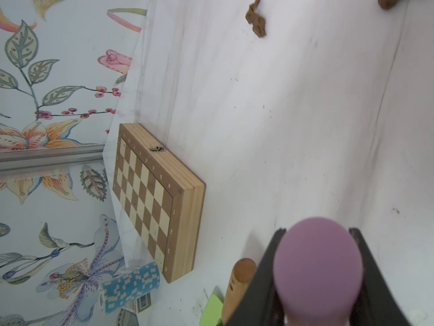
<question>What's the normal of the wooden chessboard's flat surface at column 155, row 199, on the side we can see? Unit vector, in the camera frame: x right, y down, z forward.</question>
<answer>x=-0.85, y=0.11, z=-0.52</answer>
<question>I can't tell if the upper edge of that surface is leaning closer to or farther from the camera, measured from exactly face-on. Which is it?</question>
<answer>Closer.</answer>
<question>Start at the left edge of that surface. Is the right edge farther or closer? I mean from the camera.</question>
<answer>Closer.</answer>
